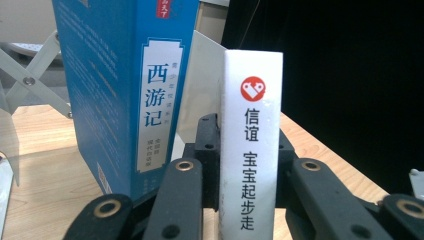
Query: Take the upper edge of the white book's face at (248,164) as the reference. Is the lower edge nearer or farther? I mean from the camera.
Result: farther
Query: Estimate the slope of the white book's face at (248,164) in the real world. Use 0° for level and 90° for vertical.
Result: 69°
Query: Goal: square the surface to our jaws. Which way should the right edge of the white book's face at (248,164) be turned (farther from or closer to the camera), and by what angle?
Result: turn it farther from the camera by 2°
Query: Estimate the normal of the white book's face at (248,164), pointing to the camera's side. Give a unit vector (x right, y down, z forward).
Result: [-0.03, 0.20, -0.98]
